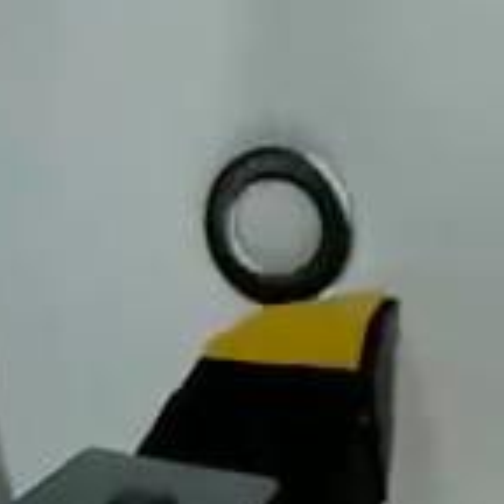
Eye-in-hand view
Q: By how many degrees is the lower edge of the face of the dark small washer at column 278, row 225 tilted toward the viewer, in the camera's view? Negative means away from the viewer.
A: -2
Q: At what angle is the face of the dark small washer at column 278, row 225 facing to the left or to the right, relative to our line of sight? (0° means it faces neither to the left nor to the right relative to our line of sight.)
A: 21° left
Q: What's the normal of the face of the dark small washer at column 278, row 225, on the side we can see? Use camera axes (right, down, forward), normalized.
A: x=-0.39, y=0.07, z=-0.92
